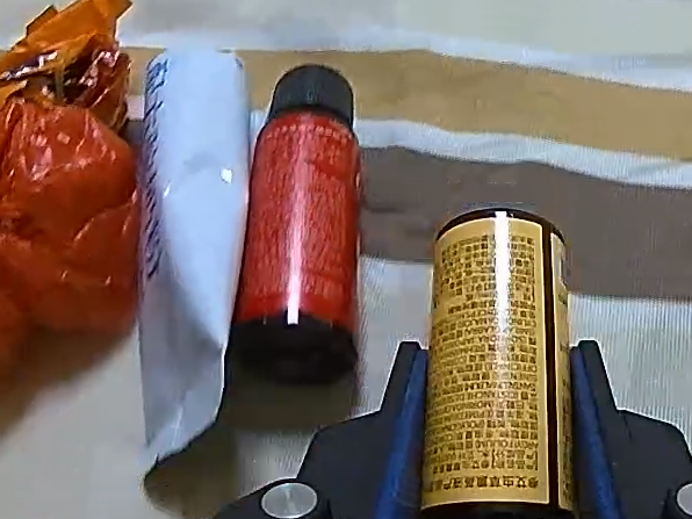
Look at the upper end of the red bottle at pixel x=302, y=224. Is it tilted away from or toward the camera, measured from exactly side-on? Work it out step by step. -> Ends: upper x=315, y=64; lower x=296, y=384
Axis, lower to upper (right, down, forward): x=0.01, y=-0.81, z=0.59
Result: Away.
